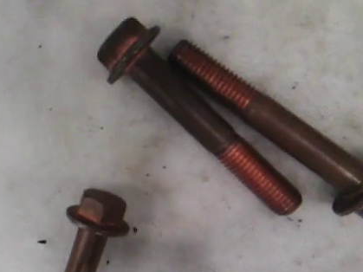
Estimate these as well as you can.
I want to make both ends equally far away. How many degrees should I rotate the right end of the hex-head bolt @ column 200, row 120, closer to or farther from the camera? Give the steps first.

Ends: right column 294, row 210; left column 111, row 33
Axis, left to right (right, down, forward): (0.71, 0.70, 0.10)
Result: Turn it closer to the camera by 6°

